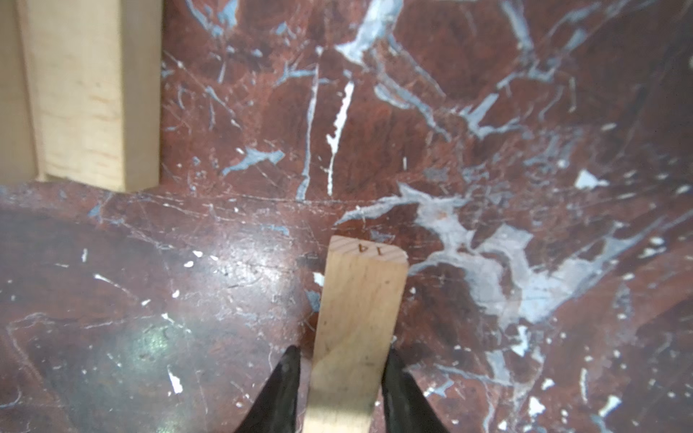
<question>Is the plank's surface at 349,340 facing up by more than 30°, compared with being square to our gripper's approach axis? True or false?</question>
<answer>false</answer>
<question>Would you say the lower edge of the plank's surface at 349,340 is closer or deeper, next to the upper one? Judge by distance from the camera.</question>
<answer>deeper</answer>
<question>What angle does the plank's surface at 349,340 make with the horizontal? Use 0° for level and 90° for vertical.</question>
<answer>3°</answer>
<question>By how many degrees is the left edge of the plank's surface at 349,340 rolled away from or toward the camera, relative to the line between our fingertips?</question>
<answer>away from the camera by 6°</answer>
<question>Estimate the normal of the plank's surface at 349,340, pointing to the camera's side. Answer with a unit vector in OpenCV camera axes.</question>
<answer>x=-0.05, y=0.23, z=-0.97</answer>
